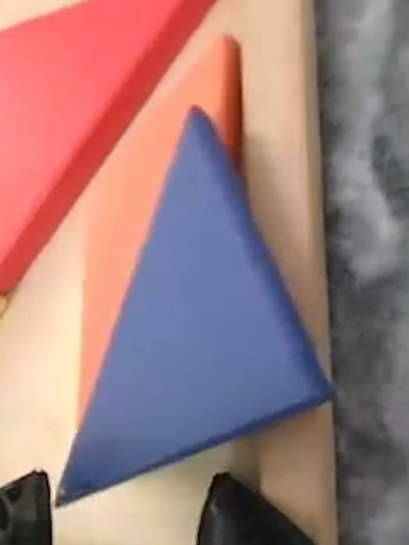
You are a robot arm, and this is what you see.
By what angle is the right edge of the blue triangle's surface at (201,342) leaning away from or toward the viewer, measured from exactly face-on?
26° toward

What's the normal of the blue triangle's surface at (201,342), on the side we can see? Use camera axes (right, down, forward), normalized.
(-0.43, -0.19, -0.88)

